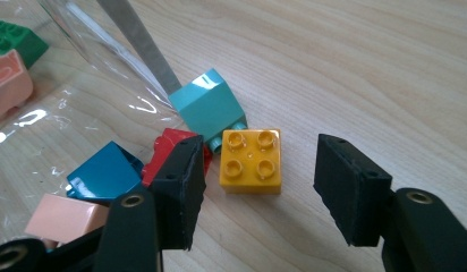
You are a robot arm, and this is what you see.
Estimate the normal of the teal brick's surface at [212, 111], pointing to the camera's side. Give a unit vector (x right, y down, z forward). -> x=0.27, y=0.21, z=-0.94
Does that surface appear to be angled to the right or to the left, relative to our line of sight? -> to the right
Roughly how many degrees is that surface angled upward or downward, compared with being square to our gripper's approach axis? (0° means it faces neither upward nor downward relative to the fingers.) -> upward by 5 deg
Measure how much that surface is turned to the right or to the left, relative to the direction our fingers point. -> to the right by 17 deg
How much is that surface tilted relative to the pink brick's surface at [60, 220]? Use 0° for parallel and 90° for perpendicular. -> 44 deg
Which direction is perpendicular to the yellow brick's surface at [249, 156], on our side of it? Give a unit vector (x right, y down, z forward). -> x=-0.17, y=-0.38, z=-0.91
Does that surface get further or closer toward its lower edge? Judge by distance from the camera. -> closer
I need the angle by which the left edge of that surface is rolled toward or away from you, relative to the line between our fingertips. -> away from me by 9 deg
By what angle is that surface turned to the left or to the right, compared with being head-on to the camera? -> to the left by 6 deg
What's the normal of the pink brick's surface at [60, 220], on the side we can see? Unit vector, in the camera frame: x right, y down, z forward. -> x=-0.16, y=-0.42, z=-0.90
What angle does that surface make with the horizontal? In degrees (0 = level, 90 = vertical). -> 2 deg
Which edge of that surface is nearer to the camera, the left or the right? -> the right edge
